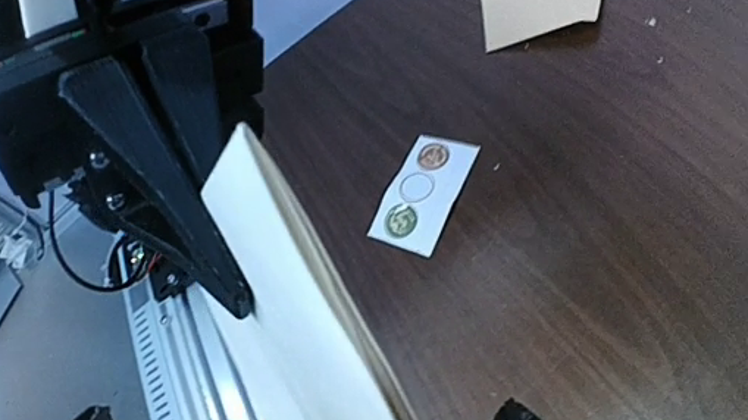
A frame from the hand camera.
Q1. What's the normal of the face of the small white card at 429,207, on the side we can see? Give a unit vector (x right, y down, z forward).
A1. x=-0.37, y=-0.47, z=-0.80

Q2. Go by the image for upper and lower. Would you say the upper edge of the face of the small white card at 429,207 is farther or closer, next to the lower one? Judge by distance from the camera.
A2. Farther.

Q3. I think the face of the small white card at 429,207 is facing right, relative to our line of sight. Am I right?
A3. No.

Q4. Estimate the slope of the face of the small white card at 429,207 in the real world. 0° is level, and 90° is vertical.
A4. 1 degree.

